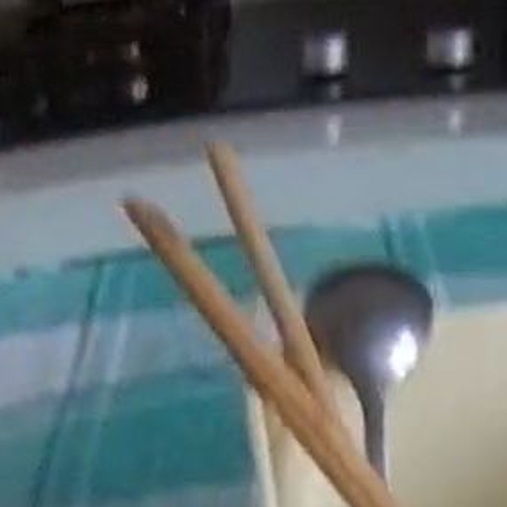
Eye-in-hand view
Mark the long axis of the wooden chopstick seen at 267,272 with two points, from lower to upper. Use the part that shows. 325,404 and 213,139
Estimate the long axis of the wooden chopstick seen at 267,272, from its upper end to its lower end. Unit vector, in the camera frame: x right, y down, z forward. (0.39, 0.86, -0.33)
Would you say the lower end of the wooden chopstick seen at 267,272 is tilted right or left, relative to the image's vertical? right
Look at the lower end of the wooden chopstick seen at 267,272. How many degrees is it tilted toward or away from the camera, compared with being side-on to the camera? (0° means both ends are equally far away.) 18 degrees toward the camera
